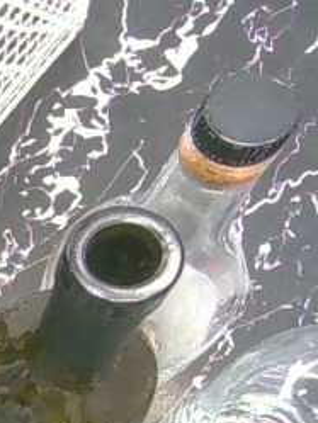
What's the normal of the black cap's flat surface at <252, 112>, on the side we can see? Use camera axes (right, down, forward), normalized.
x=0.21, y=-0.45, z=-0.87
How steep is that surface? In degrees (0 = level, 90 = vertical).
4°
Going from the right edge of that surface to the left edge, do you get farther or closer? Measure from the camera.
closer
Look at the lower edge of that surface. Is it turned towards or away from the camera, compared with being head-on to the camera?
towards
